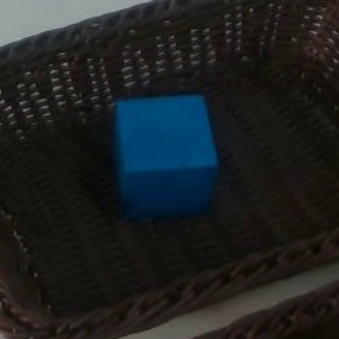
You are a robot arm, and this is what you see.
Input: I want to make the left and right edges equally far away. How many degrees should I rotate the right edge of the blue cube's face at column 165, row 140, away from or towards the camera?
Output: Turn it towards the camera by 6 deg
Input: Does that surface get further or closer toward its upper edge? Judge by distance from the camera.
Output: Further
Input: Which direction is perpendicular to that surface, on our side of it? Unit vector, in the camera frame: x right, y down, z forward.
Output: [0.09, -0.54, -0.84]
